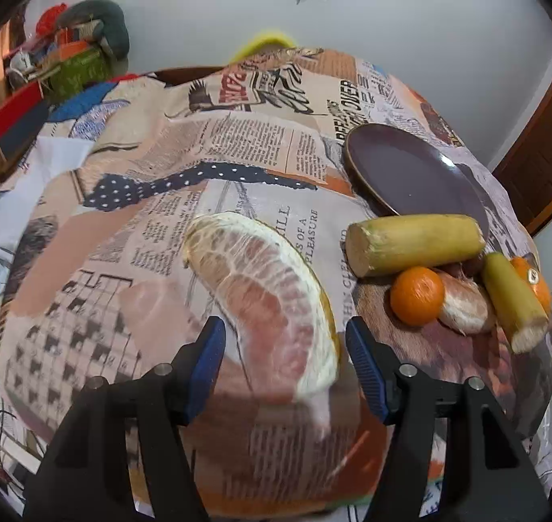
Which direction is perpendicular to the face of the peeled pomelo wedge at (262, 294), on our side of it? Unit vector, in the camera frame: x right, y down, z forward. [-0.21, -0.29, -0.93]
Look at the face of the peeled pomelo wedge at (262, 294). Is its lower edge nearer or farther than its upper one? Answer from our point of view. nearer
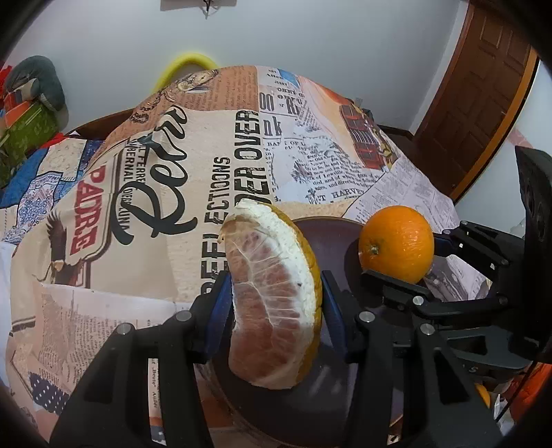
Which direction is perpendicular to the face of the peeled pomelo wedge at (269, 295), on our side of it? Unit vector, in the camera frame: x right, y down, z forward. [-0.47, -0.13, -0.87]
